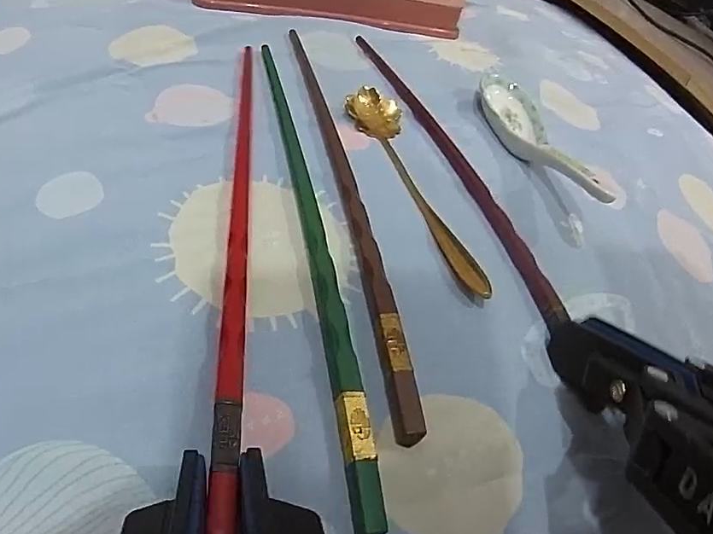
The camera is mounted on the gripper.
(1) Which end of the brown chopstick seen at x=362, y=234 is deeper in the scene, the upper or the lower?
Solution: upper
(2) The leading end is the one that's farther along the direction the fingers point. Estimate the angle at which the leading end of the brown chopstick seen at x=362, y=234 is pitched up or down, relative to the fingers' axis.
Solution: 41° up
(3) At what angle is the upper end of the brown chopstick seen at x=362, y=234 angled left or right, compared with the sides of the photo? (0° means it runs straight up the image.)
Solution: 16° left
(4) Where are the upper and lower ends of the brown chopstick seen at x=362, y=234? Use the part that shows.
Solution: x=292, y=30 and x=414, y=445
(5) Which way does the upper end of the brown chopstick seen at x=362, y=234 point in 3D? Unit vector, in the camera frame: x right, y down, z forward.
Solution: x=-0.20, y=-0.76, z=0.62
